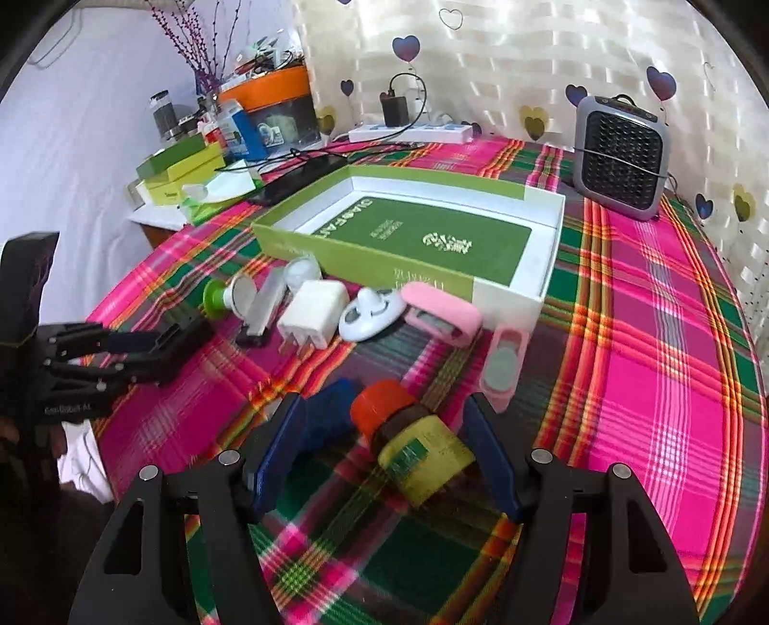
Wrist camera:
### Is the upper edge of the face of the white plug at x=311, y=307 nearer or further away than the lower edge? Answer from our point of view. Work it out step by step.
Normal (right, down, forward): (-0.16, -0.67, -0.72)
Result: Further away.

